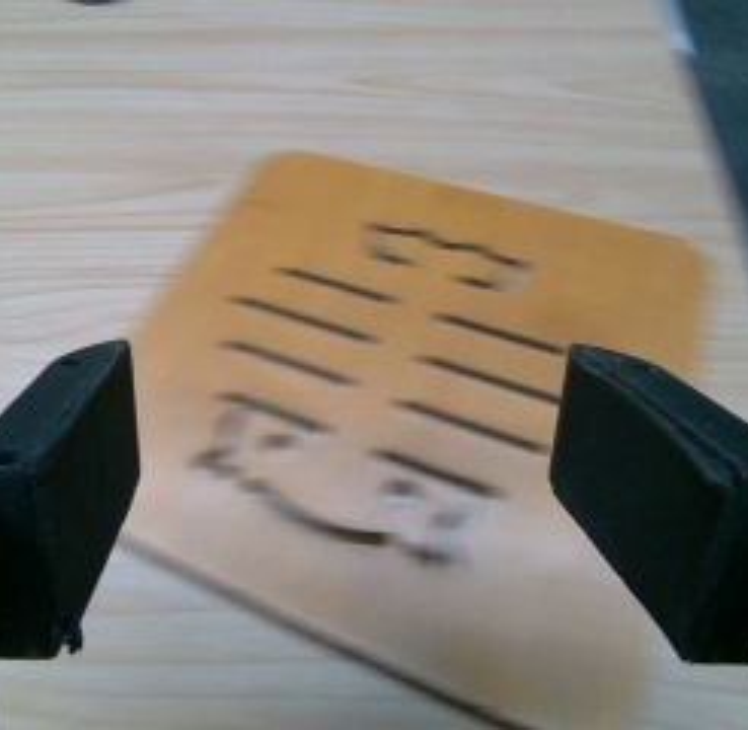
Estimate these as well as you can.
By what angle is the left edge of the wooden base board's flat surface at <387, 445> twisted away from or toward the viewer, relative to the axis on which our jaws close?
5° away
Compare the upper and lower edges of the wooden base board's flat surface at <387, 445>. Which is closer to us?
Lower
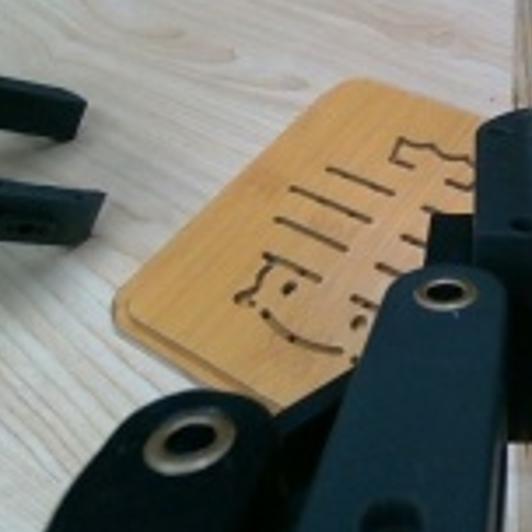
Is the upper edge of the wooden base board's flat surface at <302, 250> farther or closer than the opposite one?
Farther
